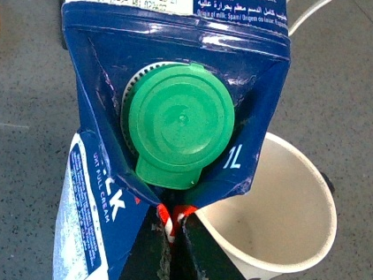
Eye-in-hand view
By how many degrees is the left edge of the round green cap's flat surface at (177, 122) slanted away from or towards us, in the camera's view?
towards by 14 degrees
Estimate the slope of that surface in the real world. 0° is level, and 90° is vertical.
40 degrees
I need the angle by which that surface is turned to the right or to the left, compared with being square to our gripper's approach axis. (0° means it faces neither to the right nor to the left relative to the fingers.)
right by 6 degrees
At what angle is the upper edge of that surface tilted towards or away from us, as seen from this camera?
0 degrees
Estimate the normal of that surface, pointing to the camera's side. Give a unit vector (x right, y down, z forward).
[0.26, 0.05, -0.96]
